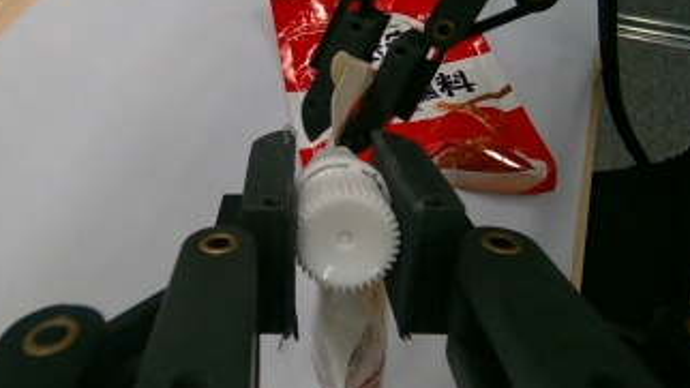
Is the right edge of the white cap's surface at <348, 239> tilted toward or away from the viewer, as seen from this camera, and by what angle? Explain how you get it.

Normal (right, down, forward): [0.05, 0.29, -0.95]
Result: away from the viewer by 4 deg

